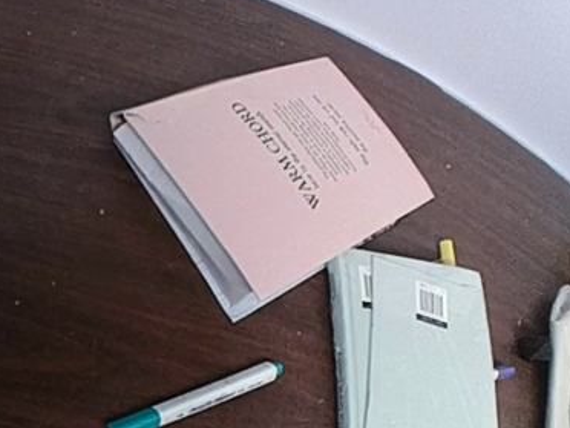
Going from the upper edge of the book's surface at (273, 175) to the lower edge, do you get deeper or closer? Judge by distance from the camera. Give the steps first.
Normal (right, down, forward): (0.45, -0.50, -0.74)
Result: Closer
